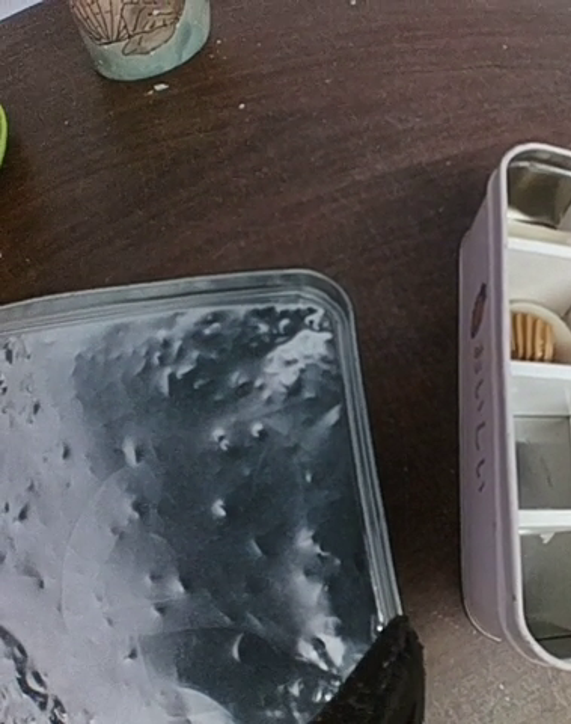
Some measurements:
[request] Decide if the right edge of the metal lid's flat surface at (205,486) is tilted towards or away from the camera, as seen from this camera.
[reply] Towards.
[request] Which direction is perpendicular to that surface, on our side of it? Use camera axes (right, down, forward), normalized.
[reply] (-0.10, -0.33, -0.94)
